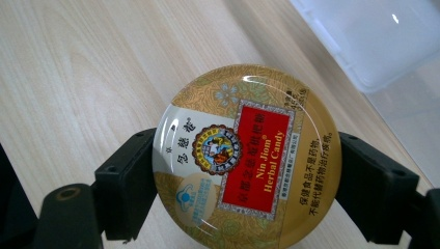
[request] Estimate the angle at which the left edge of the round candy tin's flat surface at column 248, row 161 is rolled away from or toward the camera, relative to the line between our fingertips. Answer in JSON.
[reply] {"direction": "away", "degrees": 1}
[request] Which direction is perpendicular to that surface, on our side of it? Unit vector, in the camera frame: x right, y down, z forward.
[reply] x=-0.01, y=-0.03, z=-1.00
